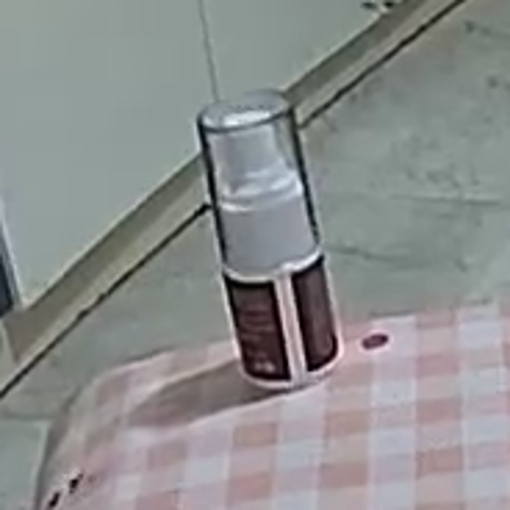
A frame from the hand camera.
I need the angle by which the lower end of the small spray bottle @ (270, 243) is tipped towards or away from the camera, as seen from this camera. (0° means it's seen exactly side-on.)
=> 14° away from the camera
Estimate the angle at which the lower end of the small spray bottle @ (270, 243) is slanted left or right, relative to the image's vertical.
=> 10° right
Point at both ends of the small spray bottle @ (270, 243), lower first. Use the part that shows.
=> (296, 386) and (245, 99)
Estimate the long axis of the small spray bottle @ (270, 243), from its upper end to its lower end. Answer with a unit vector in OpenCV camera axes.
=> [0.19, 0.95, 0.25]
